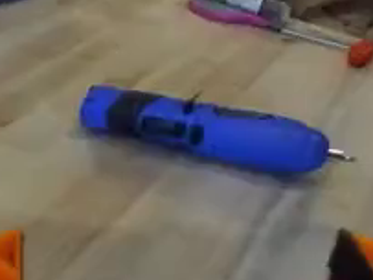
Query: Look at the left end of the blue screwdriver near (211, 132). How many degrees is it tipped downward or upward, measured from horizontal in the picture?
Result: Up by 12°
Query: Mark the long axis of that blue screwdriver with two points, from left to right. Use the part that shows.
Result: (81, 104) and (352, 162)
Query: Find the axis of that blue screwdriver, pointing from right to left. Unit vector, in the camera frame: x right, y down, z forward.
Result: [-0.97, -0.23, 0.02]
